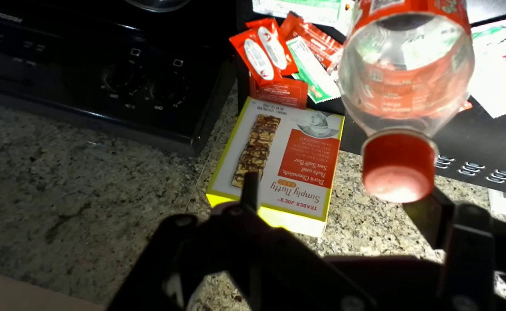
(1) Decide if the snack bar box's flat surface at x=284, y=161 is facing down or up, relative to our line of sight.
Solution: Up
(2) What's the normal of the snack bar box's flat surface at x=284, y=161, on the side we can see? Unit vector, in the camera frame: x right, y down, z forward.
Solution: x=-0.04, y=-0.57, z=-0.82
